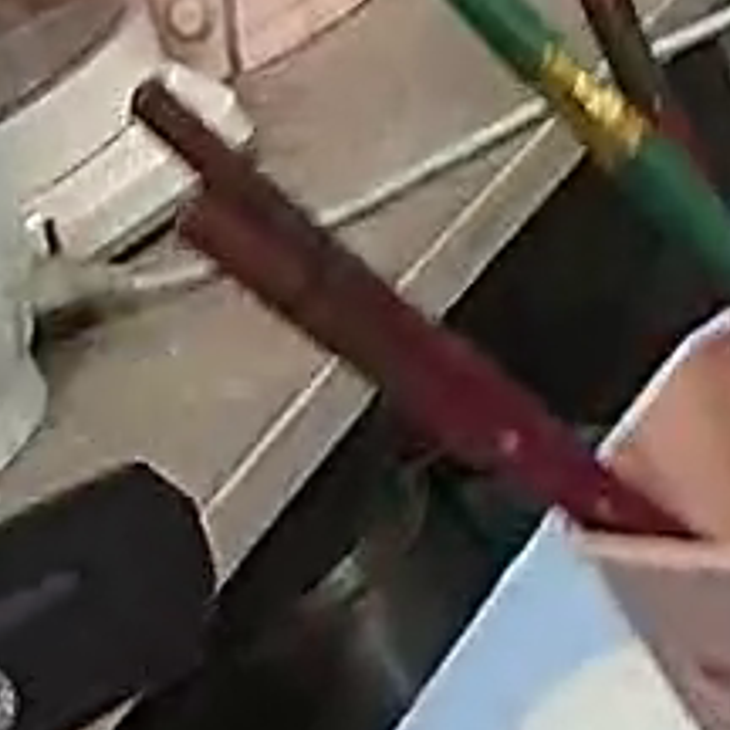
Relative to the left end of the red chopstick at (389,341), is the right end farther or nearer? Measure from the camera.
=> Farther
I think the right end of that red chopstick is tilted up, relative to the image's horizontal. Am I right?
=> No
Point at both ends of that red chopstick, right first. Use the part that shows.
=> (671,557) and (121,113)
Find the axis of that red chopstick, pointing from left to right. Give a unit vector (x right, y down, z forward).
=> x=0.78, y=0.57, z=0.26
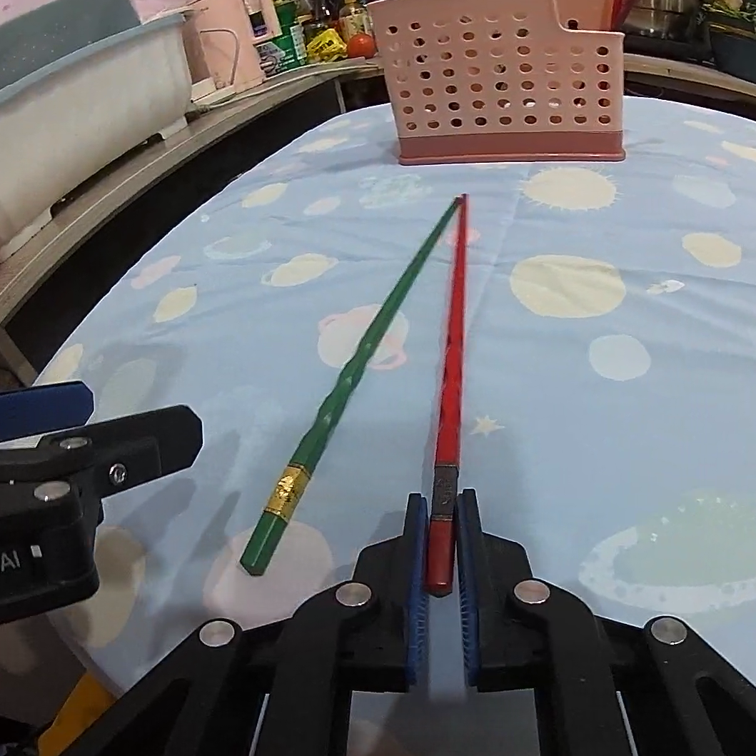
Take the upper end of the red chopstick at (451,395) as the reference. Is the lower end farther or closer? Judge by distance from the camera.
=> Closer
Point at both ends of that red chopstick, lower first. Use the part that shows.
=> (437,595) and (463,195)
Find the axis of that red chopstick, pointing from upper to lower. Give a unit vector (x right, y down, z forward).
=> x=-0.16, y=0.71, z=-0.69
